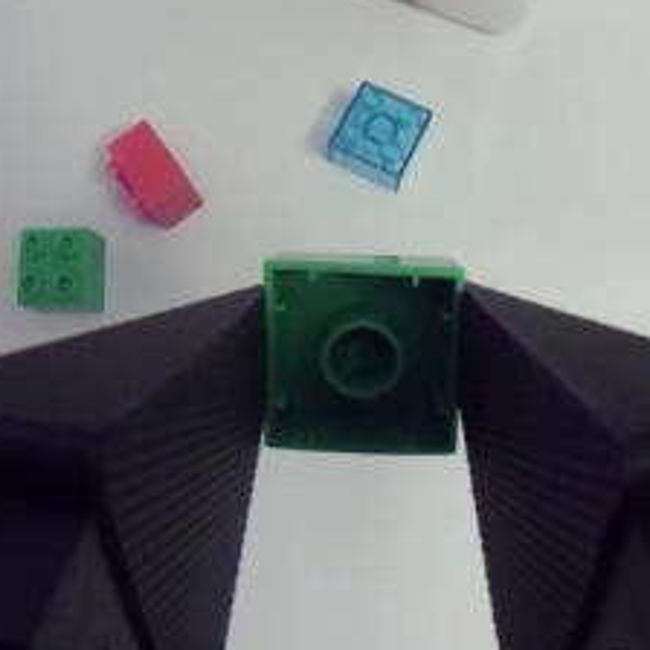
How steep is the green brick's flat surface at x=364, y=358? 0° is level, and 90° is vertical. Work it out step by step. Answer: Normal (right, down, forward): x=-0.06, y=0.30, z=-0.95
Up: x=-0.06, y=-0.10, z=-0.99
Result: 23°
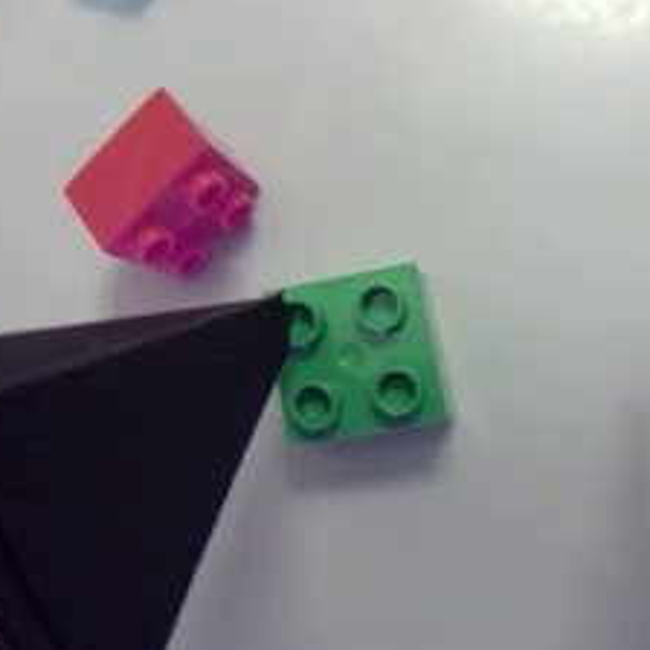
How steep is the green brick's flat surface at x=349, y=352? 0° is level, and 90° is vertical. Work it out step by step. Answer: Normal (right, down, forward): x=-0.22, y=-0.04, z=-0.97
Up: x=-0.25, y=-0.06, z=-0.97
Result: 2°
